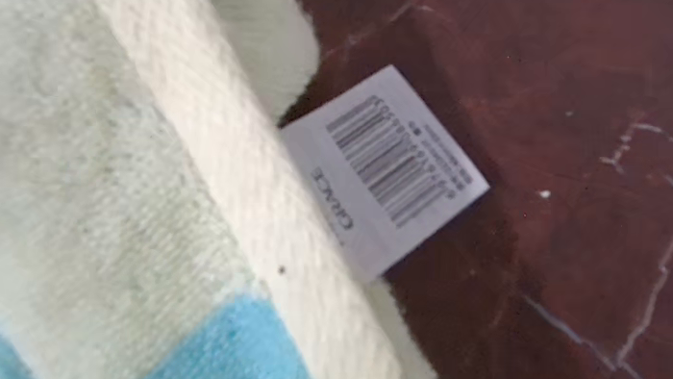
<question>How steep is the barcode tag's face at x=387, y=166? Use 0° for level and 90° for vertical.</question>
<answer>5°.</answer>
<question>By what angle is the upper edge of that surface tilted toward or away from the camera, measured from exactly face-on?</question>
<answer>7° away.</answer>
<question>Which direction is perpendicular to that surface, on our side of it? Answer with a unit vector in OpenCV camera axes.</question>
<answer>x=-0.05, y=-0.10, z=-0.99</answer>
